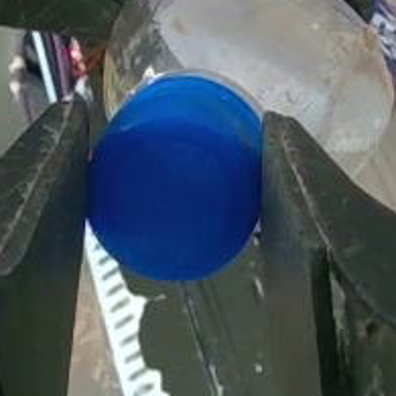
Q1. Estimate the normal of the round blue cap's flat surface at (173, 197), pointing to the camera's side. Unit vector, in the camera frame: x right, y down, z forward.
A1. x=-0.08, y=0.30, z=-0.95

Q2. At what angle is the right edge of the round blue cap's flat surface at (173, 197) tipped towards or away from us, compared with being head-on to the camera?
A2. 6 deg towards

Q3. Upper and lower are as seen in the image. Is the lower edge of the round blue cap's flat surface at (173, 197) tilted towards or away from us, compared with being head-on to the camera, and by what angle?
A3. 18 deg away

